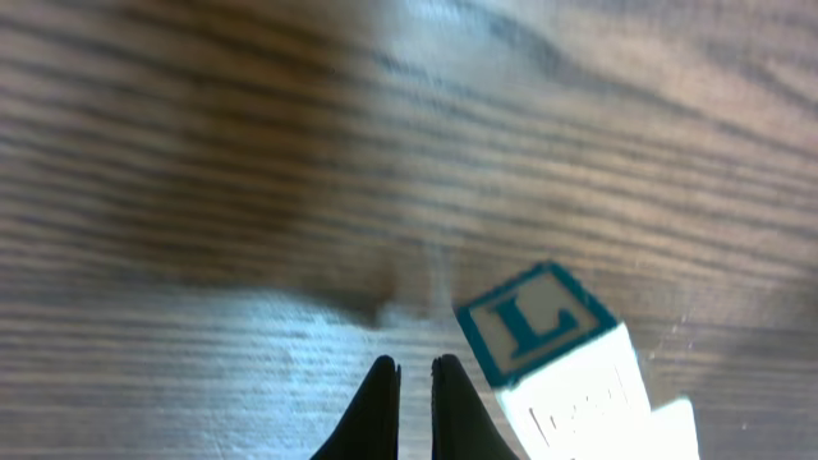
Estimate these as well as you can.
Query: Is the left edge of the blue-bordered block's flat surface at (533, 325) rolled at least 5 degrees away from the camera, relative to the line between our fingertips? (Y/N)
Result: Y
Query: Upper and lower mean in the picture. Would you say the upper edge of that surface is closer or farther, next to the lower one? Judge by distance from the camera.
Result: farther
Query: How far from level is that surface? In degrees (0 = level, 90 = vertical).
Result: 86 degrees
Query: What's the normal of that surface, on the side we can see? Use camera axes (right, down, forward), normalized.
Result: (-0.42, -0.83, -0.37)
